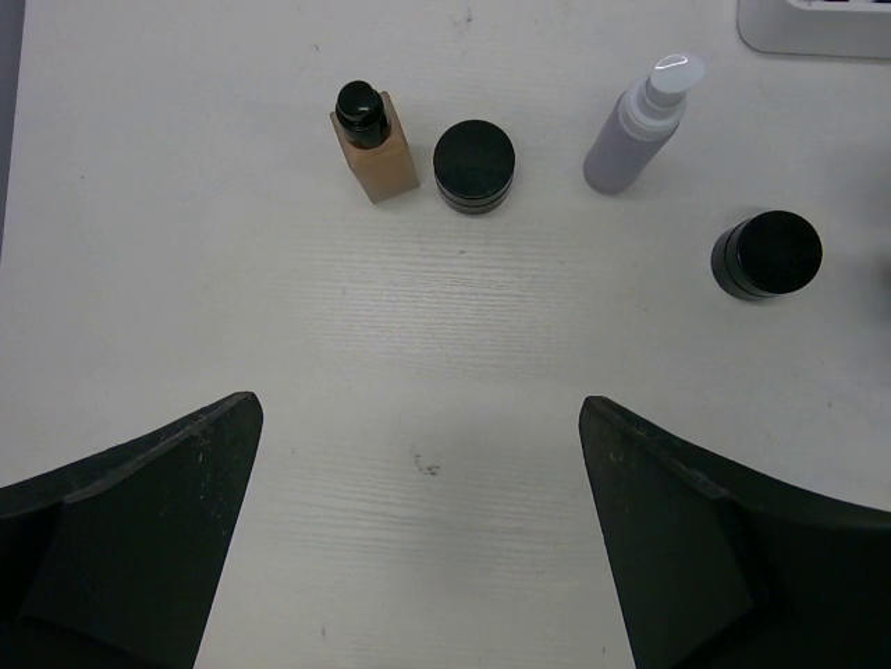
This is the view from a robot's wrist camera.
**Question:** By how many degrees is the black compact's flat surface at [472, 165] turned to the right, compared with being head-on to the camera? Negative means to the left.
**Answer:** 0

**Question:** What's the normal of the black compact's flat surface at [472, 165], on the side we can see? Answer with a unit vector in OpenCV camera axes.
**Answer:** (-0.05, -0.04, -1.00)

